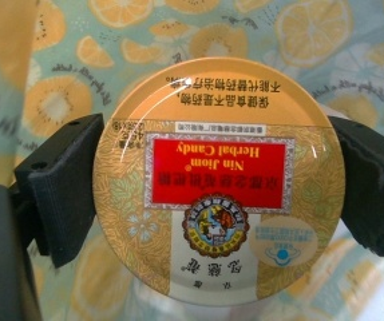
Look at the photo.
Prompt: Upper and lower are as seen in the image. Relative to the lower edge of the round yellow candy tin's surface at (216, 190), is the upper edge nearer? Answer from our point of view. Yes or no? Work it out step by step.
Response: Normal (right, down, forward): x=-0.02, y=0.07, z=-1.00
Result: Yes.

